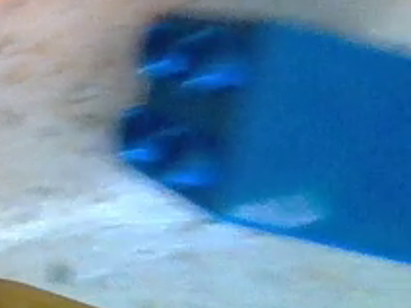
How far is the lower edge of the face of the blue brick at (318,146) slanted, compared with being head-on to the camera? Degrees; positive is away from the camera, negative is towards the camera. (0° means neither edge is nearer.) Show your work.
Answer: Normal (right, down, forward): (0.44, 0.22, -0.87)
Result: 14
